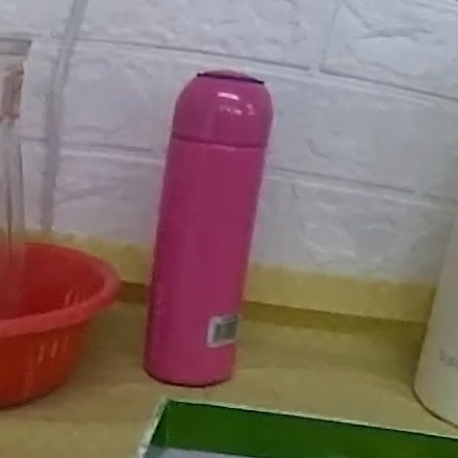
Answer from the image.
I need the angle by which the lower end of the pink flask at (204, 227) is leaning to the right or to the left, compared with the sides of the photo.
Left by 10 deg.
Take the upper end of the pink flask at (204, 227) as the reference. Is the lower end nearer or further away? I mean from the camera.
Further away.
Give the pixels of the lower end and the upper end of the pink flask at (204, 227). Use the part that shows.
(182, 385) and (235, 72)
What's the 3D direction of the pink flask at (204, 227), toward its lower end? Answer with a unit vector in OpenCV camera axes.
[-0.15, 0.98, 0.15]
